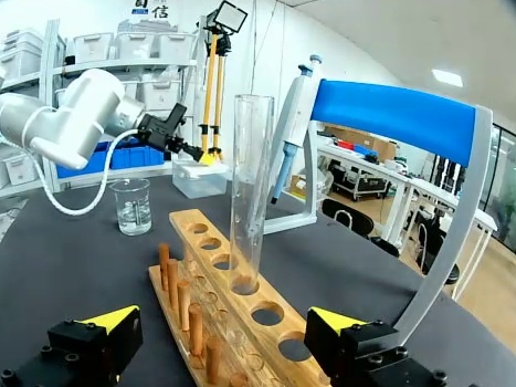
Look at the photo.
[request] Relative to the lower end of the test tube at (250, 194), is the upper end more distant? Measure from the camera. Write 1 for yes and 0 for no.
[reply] 0
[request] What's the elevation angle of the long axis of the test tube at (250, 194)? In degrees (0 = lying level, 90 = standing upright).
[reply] 88°
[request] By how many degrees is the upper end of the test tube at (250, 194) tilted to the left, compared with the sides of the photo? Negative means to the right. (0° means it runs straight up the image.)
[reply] -4
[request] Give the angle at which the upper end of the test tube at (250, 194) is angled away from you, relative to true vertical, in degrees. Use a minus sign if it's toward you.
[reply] 1
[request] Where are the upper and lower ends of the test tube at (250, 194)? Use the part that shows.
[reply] (255, 95) and (242, 294)
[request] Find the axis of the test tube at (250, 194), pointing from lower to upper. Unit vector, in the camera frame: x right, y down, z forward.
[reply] x=0.08, y=-0.94, z=-0.33
